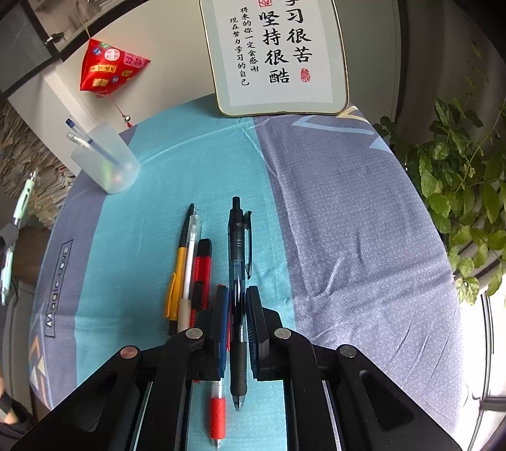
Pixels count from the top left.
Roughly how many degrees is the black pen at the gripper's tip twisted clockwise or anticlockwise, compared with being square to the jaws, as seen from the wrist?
1° clockwise.
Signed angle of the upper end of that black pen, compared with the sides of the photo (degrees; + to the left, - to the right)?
0
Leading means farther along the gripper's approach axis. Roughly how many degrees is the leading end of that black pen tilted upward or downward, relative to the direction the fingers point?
54° up.
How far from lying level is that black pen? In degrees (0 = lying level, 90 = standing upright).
7°.
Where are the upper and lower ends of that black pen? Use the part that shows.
(239, 196) and (237, 410)
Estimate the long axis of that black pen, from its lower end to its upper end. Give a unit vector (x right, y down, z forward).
(-0.02, -0.91, 0.41)
